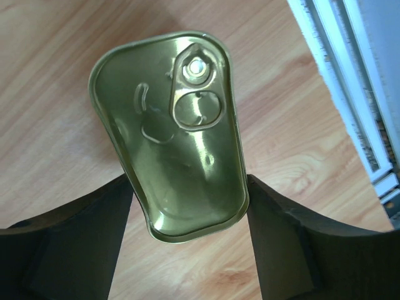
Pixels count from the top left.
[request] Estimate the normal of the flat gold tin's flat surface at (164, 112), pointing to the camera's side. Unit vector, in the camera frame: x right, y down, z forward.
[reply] x=0.18, y=0.38, z=-0.91
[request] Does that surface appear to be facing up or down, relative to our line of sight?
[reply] Down.
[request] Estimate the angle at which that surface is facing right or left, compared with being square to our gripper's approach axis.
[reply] Right by 11°.
